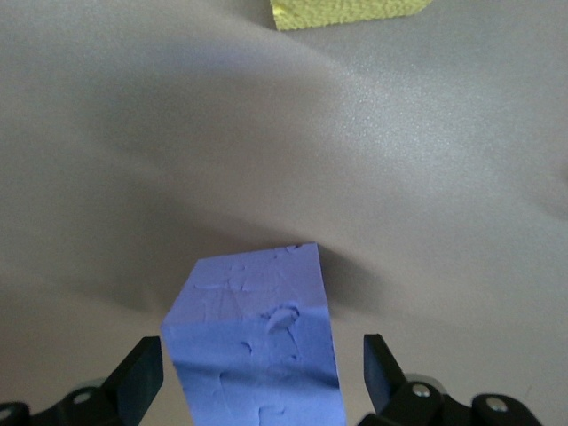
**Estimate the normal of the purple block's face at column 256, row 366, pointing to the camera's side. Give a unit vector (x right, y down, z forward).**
x=-0.03, y=0.25, z=-0.97

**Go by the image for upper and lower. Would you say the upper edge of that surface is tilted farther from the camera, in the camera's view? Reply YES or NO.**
NO

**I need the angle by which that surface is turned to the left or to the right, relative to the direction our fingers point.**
2° to the left

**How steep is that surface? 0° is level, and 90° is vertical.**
2°

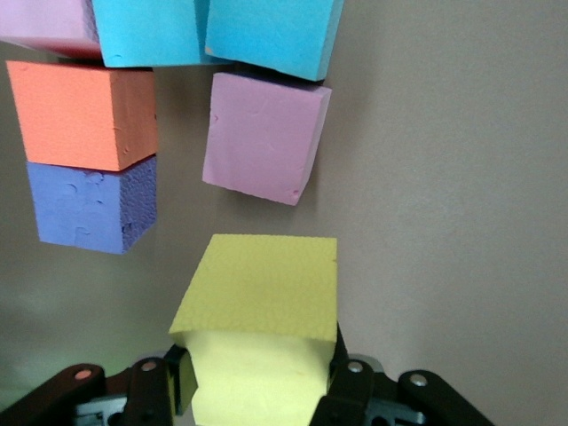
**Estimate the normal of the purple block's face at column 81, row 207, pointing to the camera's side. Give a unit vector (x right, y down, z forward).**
x=-0.08, y=0.38, z=-0.92

